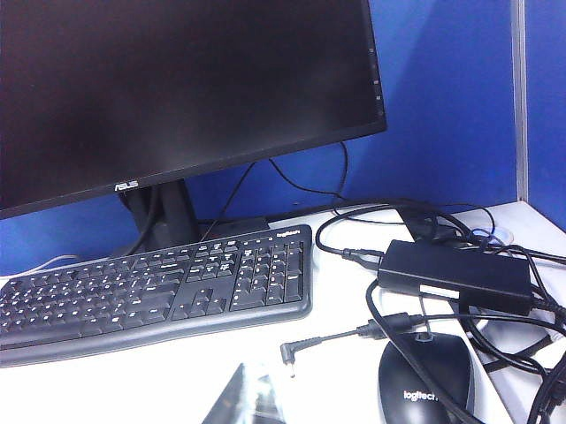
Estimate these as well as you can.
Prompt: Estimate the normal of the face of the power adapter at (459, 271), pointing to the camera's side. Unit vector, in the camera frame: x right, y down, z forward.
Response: x=-0.12, y=-0.89, z=-0.45

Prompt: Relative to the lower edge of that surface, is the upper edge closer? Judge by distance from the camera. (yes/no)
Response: no

